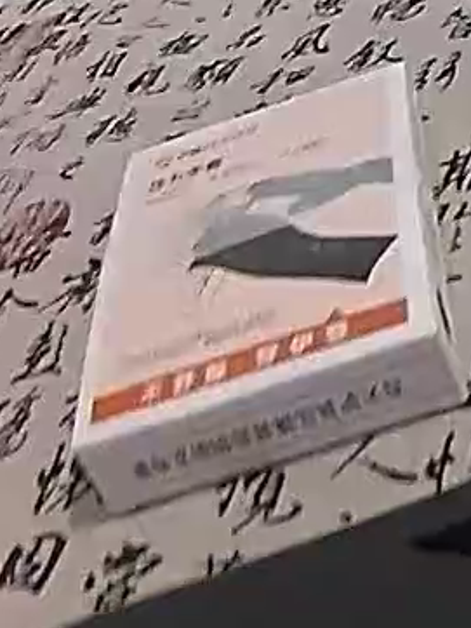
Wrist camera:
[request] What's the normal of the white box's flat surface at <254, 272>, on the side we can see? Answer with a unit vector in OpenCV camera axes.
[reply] x=-0.41, y=-0.75, z=-0.52
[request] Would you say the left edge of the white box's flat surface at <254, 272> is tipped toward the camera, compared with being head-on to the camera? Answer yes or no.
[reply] no
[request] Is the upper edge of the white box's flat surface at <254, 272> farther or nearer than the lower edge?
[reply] farther
